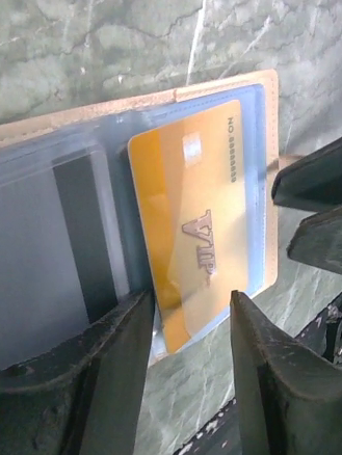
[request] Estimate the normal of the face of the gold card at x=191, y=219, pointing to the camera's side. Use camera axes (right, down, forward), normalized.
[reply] [0.71, 0.21, -0.67]
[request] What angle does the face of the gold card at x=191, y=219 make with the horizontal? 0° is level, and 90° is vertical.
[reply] 2 degrees
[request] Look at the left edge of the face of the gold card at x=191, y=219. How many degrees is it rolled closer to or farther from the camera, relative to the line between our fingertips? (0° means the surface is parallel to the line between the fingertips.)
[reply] closer by 51 degrees
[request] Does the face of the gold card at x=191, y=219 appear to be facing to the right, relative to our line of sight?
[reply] yep
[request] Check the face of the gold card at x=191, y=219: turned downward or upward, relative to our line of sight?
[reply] down
